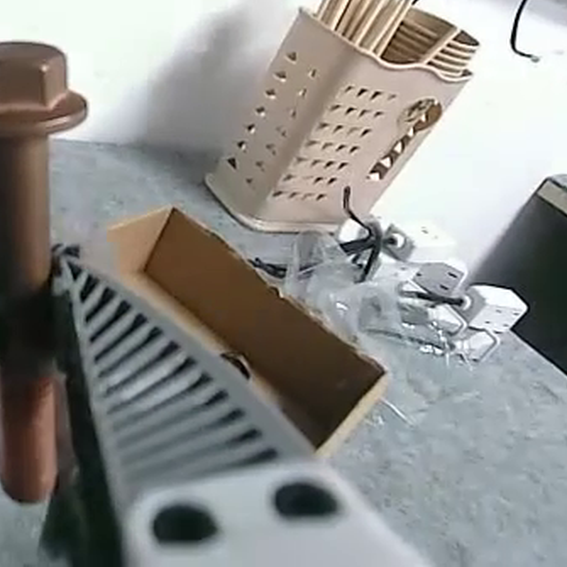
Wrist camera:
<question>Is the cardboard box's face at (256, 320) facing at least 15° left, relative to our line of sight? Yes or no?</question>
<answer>yes</answer>
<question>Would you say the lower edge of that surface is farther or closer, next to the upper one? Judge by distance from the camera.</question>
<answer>farther</answer>
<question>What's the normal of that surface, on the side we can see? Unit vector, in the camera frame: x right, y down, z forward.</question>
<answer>(-0.35, 0.23, -0.91)</answer>
